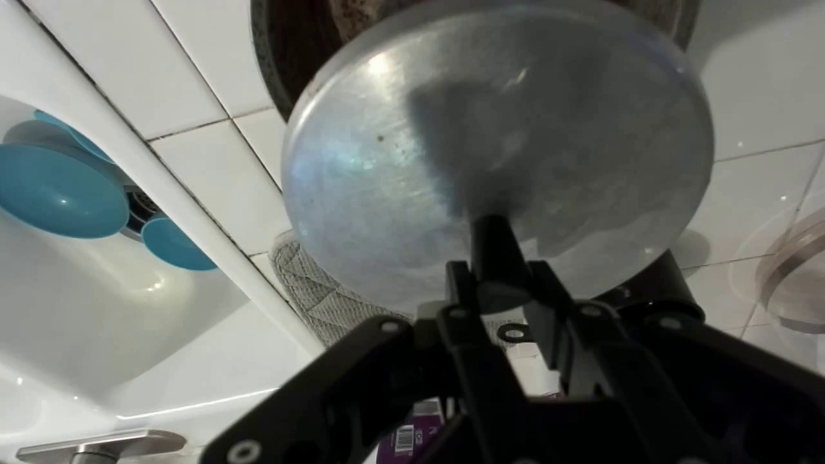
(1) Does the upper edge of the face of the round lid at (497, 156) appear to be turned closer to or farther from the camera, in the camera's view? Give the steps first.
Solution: Normal (right, down, forward): x=-0.03, y=0.73, z=-0.69
Result: Closer.
